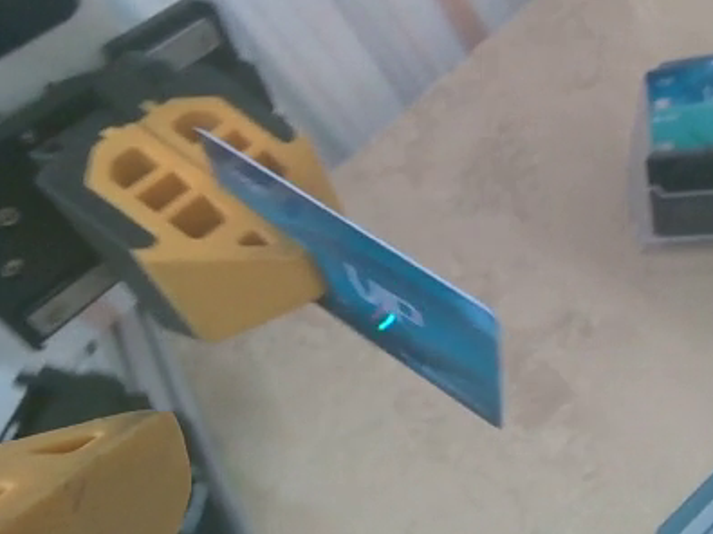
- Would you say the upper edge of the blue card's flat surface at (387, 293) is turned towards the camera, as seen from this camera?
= Yes
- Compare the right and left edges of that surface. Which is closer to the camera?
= Right
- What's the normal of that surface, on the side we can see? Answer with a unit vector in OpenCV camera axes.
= (-0.68, 0.64, -0.37)
